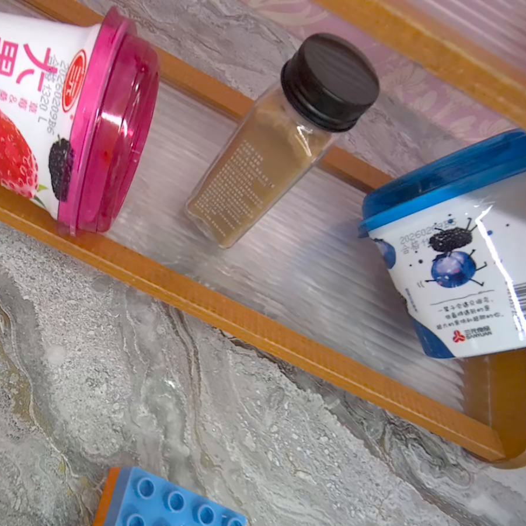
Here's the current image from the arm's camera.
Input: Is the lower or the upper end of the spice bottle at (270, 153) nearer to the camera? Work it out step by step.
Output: Ends: lower (203, 232); upper (357, 50)
Axis, upper to lower (right, down, forward): [-0.60, 0.51, 0.62]
Result: the upper end
